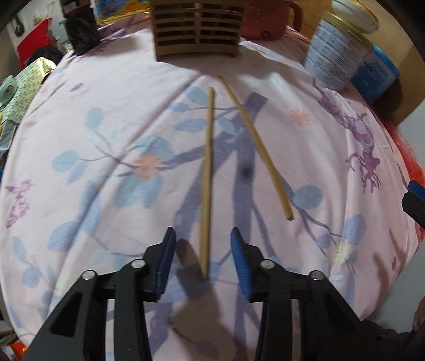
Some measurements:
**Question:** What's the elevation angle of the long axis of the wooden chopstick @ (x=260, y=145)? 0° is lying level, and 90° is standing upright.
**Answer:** 0°

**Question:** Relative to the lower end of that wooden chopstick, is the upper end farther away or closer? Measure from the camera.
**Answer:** farther away

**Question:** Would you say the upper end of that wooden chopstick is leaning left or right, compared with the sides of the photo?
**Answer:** left

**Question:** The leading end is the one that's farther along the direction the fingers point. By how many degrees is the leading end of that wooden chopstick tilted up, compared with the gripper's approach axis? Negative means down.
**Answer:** 57

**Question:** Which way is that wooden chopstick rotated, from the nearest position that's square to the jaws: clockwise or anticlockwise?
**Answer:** anticlockwise

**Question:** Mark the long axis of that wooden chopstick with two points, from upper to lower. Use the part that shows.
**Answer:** (x=219, y=76) and (x=291, y=220)

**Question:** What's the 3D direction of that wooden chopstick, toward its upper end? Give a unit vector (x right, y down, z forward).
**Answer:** [-0.30, -0.90, 0.32]

